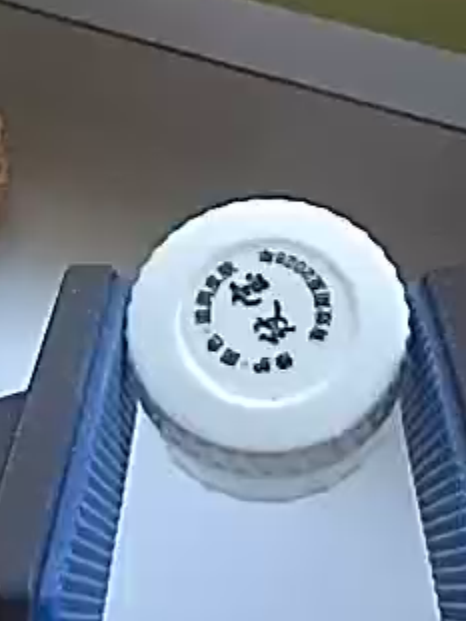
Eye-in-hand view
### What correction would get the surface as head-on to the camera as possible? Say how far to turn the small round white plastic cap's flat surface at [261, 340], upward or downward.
Turn it 22° downward

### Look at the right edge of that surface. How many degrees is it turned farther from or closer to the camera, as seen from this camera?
3° closer to the camera

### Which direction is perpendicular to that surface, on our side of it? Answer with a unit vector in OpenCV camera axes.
x=-0.07, y=-0.40, z=-0.92

